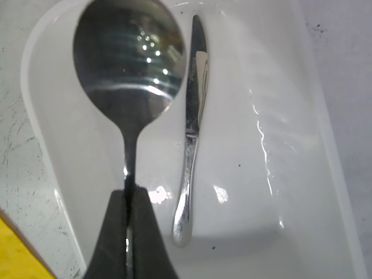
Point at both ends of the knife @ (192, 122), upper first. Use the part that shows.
(202, 15) and (181, 247)

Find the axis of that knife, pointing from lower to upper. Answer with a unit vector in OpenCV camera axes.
x=0.12, y=-0.92, z=-0.38

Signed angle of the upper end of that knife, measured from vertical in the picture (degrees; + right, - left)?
5

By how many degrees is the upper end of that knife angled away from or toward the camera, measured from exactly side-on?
toward by 23°

